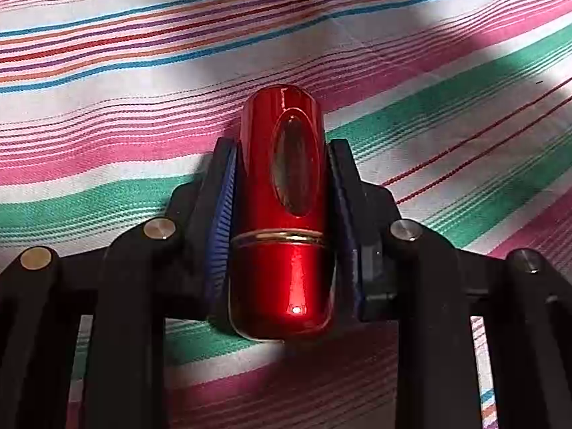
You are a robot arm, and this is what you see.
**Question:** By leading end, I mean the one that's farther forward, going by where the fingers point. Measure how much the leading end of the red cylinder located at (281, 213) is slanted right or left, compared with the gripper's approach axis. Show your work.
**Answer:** Ends: upper (282, 85); lower (279, 340)
Axis, lower to upper (right, down, forward): x=0.00, y=-0.95, z=0.32
Fingers: x=-0.02, y=-0.64, z=0.77
Result: 1 degree right

